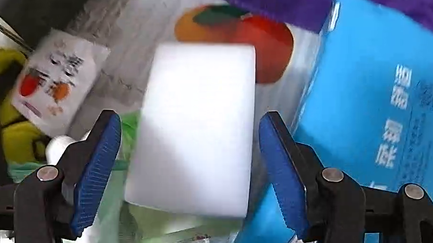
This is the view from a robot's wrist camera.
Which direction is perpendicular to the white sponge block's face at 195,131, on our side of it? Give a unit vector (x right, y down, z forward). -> [0.01, -0.29, -0.96]
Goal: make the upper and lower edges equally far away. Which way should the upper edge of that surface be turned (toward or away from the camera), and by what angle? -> Turn it toward the camera by 15°
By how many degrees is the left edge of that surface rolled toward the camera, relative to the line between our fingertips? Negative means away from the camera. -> -4
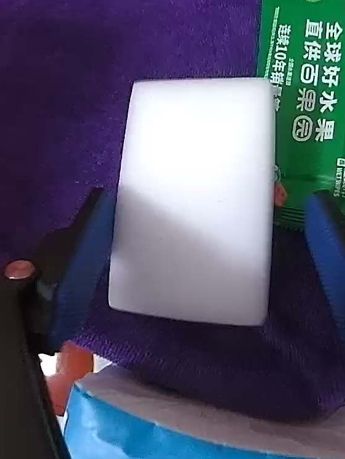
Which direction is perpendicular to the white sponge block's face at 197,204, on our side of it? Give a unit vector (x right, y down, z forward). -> [-0.34, -0.05, -0.94]
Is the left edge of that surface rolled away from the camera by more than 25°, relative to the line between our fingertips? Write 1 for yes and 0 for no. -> 0
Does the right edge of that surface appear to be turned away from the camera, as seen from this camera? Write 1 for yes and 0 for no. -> 0
